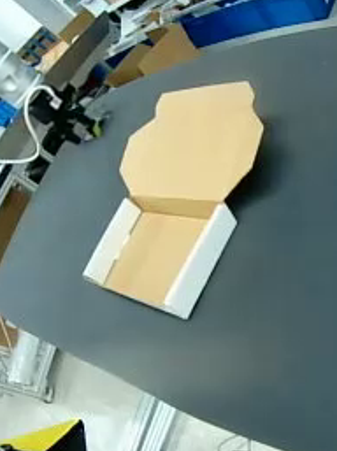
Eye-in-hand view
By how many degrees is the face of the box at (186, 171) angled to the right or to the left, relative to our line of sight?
To the left by 45°
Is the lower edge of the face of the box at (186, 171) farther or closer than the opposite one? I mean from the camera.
Closer
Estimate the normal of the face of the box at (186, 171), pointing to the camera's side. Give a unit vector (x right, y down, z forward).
(-0.70, -0.25, -0.67)
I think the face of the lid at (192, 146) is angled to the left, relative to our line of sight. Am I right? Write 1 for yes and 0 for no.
1
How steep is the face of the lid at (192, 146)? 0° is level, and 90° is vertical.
15°
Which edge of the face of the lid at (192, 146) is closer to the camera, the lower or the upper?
The lower edge
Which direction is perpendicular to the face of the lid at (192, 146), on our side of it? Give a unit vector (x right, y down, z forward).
(-0.69, -0.26, -0.68)
